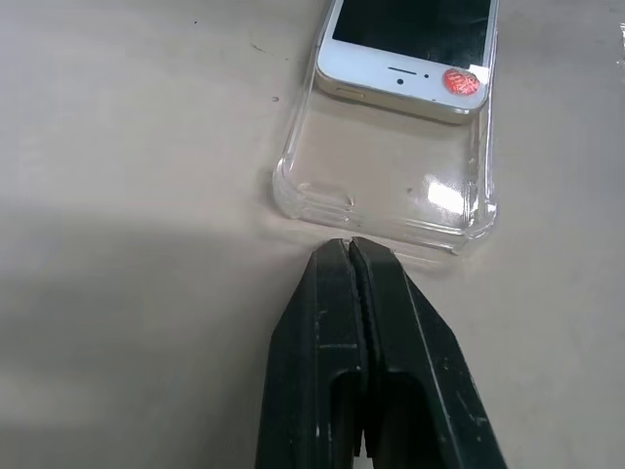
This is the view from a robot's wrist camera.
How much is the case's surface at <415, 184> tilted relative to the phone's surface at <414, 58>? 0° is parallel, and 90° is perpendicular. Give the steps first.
Normal (right, down, forward): x=0.04, y=-0.39, z=-0.92
Other normal: x=0.05, y=-0.38, z=-0.92
Result: 1°.
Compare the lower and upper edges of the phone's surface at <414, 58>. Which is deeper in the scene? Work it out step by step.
Normal (right, down, forward): x=0.05, y=-0.38, z=-0.92
Result: Upper.
